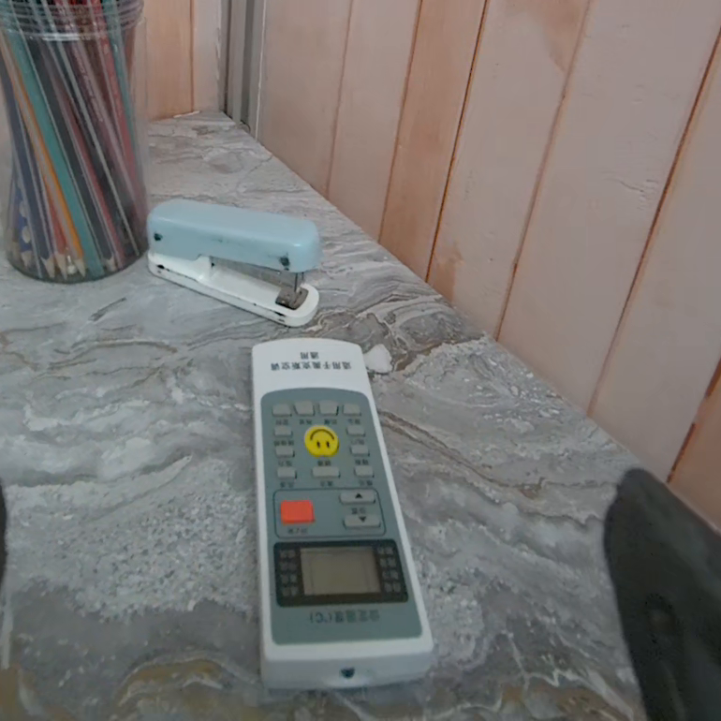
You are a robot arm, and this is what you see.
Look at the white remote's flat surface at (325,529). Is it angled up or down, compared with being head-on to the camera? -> Up
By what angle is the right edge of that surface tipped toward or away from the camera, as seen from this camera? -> Away by 8°
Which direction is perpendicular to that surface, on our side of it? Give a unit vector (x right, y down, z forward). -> [0.14, -0.73, -0.67]
